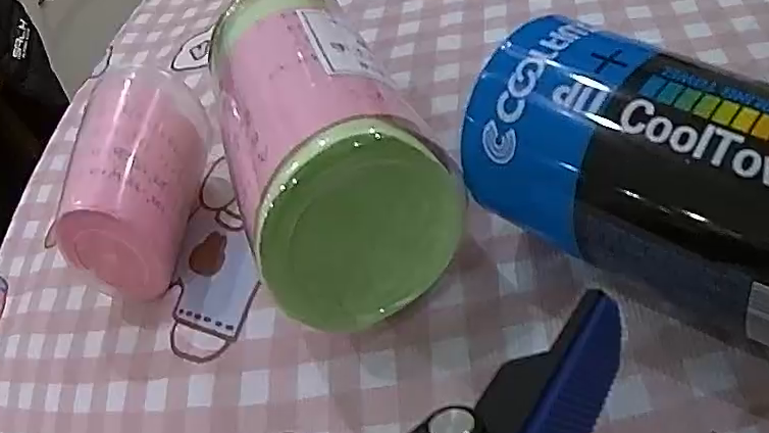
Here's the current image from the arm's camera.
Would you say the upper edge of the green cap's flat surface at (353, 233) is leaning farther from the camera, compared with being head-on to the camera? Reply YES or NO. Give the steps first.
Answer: Normal (right, down, forward): x=0.35, y=0.54, z=-0.76
Result: NO
